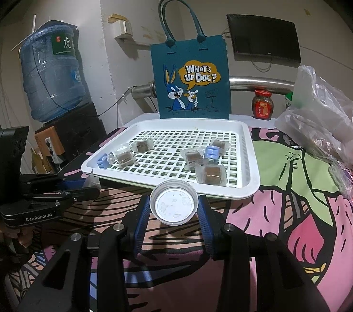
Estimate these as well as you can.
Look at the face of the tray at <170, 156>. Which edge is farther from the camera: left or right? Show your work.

Normal (right, down, forward): [-0.12, -0.84, -0.52]
Result: the left edge

